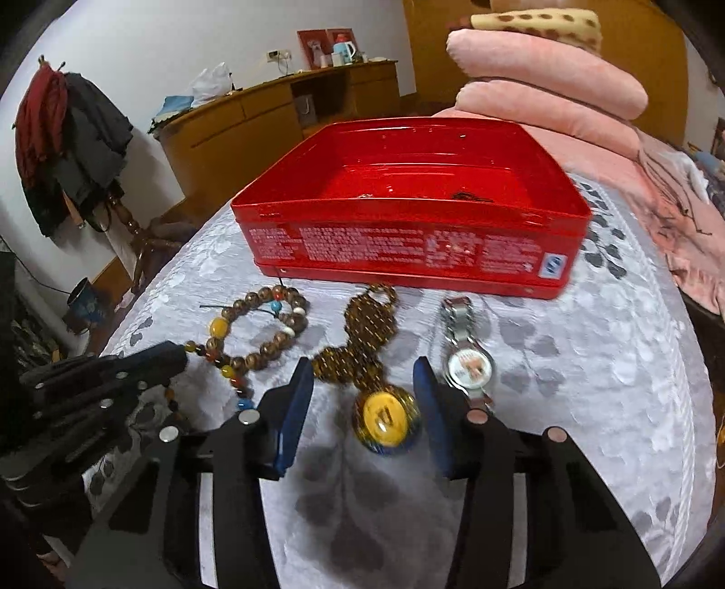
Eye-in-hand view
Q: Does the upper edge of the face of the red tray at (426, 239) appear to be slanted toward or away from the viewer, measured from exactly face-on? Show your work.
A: Normal (right, down, forward): (-0.25, 0.73, -0.64)
Result: toward the viewer
